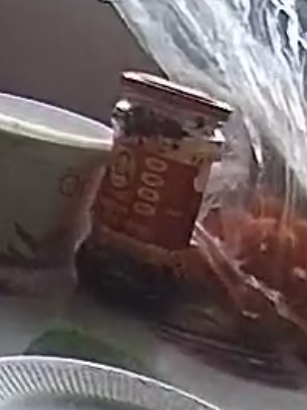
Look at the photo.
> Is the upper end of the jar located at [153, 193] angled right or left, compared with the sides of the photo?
Right.
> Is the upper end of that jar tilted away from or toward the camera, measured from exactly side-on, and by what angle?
Toward by 11°.
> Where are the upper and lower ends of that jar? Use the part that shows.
[179, 82] and [125, 303]
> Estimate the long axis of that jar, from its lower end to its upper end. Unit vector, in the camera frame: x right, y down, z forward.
(0.27, -0.94, -0.20)
